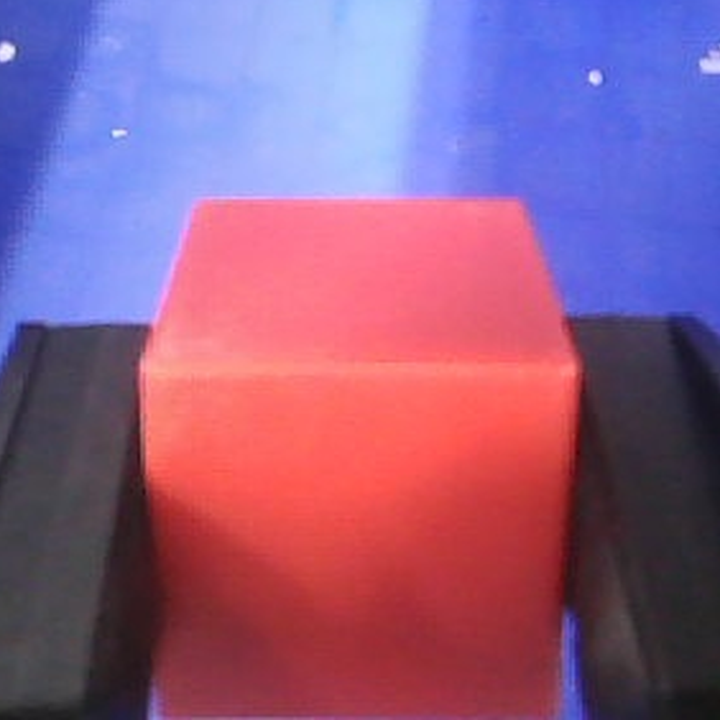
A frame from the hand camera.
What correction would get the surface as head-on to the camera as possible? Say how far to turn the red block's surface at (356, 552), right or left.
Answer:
turn it left by 2 degrees
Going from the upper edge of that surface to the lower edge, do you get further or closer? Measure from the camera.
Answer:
further
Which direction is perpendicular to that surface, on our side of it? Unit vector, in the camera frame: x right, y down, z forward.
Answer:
(0.03, 0.55, -0.84)
